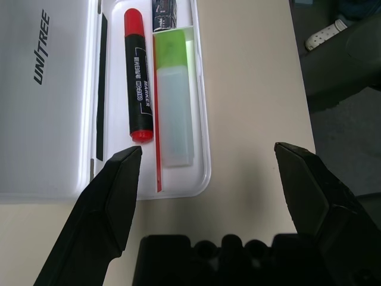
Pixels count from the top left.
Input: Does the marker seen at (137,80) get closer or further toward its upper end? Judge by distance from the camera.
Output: Further
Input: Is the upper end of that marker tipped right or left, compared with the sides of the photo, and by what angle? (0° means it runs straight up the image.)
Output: Left by 5 degrees
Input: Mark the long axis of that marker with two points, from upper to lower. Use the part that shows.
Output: (131,8) and (143,142)
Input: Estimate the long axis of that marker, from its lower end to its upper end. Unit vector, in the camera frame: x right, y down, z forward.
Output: (-0.14, -0.95, 0.27)
